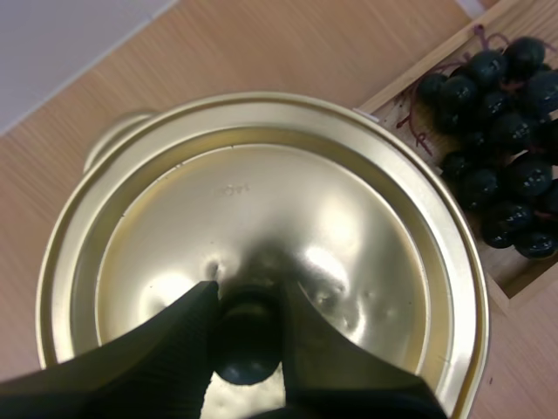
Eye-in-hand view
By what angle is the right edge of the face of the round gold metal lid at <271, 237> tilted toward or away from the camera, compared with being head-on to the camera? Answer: Toward by 4 degrees
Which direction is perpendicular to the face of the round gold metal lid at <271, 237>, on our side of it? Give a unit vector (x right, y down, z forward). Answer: (-0.04, 0.02, -1.00)
